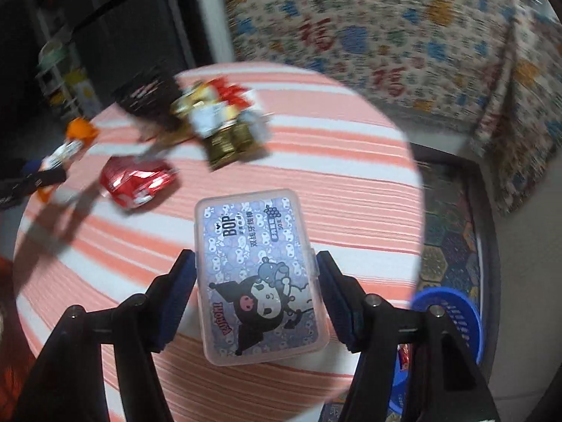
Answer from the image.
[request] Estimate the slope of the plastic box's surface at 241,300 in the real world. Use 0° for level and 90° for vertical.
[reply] 7°.
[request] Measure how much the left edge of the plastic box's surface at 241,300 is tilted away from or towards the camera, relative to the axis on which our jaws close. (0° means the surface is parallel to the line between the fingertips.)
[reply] Away by 3°.
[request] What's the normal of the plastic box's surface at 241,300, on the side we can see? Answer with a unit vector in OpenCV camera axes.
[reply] x=0.05, y=-0.42, z=-0.90
